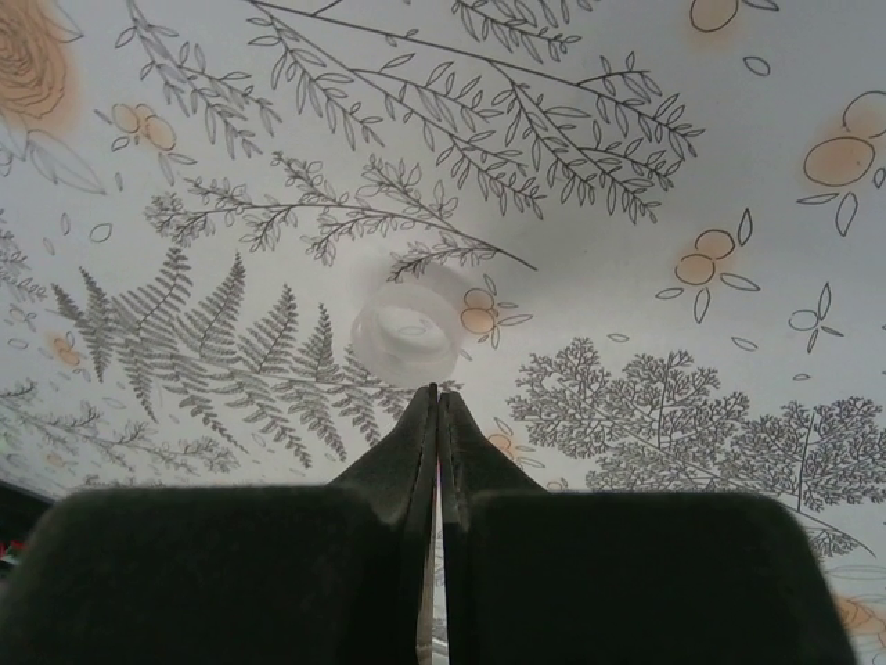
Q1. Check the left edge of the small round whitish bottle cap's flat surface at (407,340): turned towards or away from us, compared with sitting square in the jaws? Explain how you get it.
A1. Normal (right, down, forward): (-0.25, 0.57, -0.79)
Line between the fingertips: (1.00, 0.00, -0.01)
Result: away

